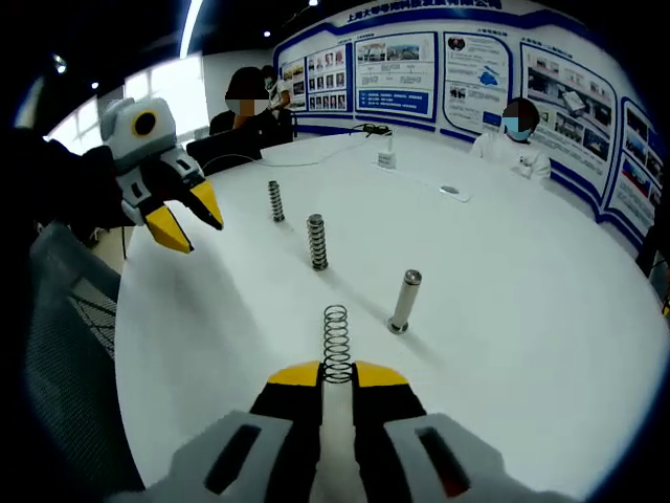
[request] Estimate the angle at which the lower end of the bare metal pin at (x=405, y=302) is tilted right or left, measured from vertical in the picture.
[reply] Left by 18 degrees
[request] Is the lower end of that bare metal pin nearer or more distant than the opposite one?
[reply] More distant
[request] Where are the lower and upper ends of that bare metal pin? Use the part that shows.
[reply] (x=394, y=333) and (x=415, y=270)
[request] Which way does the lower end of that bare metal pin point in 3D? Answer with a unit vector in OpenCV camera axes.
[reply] [0.03, 0.78, 0.62]
